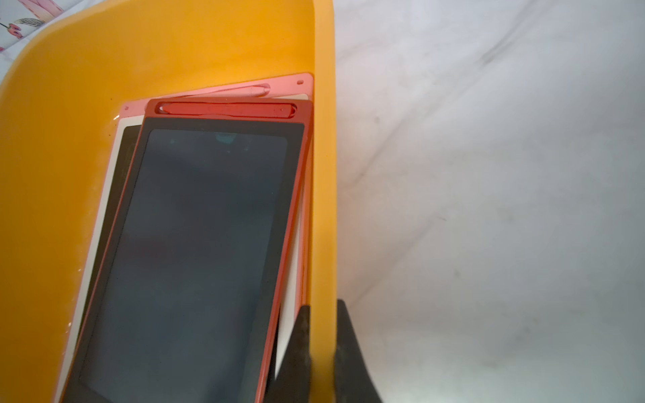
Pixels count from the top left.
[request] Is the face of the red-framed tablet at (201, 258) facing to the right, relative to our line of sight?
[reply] No
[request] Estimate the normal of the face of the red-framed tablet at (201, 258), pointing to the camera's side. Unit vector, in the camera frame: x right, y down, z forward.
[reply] (-0.20, -0.19, -0.96)
